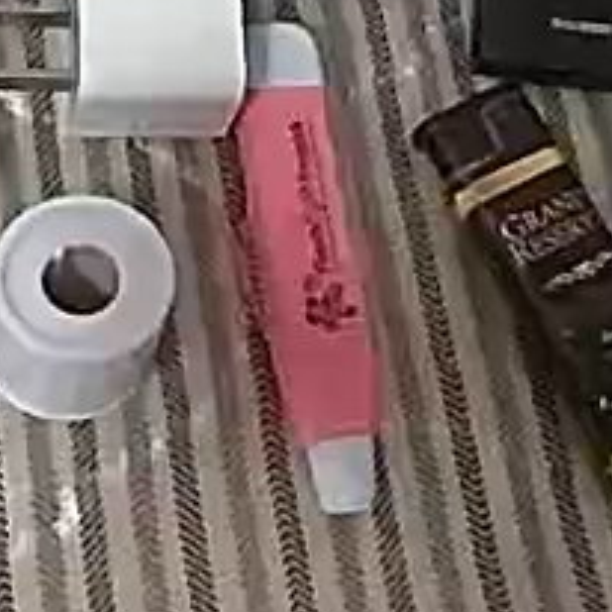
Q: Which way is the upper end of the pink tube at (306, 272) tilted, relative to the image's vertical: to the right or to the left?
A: To the left.
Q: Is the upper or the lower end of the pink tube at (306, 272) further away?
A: The upper end.
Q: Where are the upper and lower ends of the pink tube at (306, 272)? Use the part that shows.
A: (263, 24) and (345, 519)
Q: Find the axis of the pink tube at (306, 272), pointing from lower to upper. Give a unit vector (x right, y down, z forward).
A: (-0.17, -0.95, 0.25)
